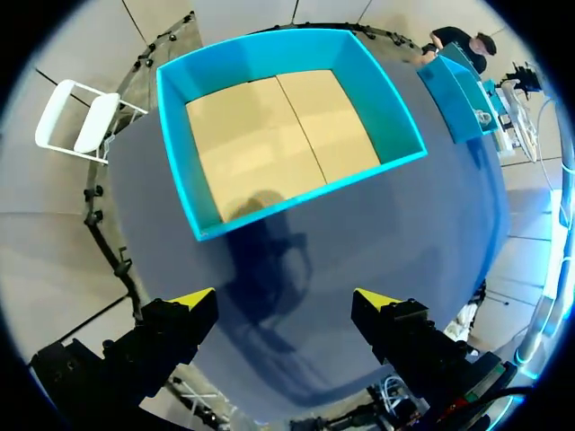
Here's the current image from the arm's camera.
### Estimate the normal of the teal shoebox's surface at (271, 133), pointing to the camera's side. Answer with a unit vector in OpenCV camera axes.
[0.14, 0.01, -0.99]

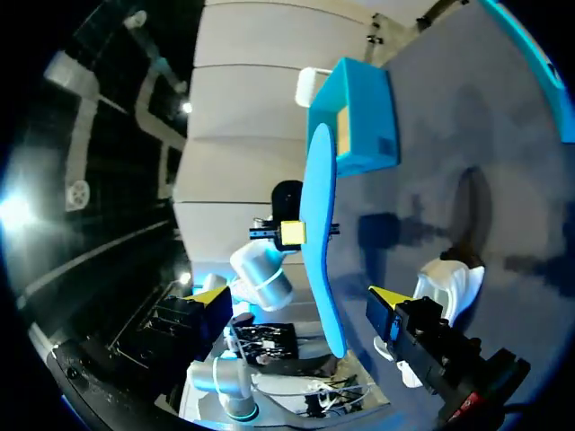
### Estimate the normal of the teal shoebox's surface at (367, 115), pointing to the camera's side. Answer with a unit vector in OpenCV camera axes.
[0.18, 0.07, -0.98]

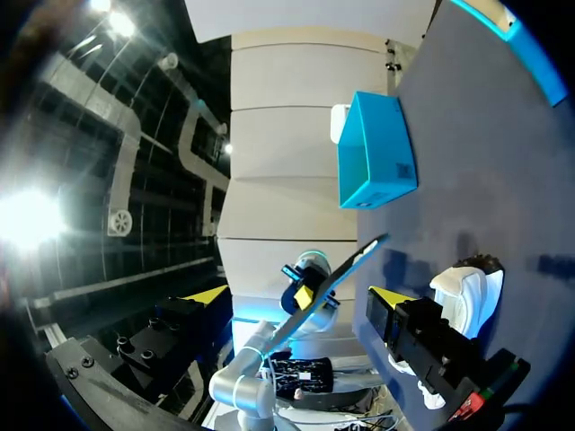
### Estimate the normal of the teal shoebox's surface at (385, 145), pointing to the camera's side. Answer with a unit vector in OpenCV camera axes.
[-0.06, -0.14, -0.99]

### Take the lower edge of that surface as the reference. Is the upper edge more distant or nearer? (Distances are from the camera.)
more distant

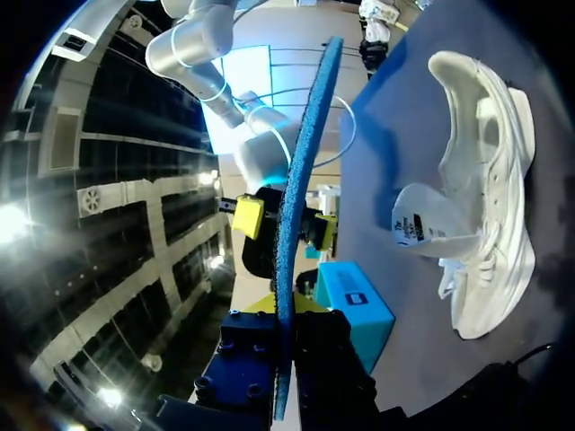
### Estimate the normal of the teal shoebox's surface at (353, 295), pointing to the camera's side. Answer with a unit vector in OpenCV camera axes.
[0.02, -0.99, -0.15]

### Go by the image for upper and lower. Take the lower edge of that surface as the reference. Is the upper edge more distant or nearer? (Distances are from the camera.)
more distant

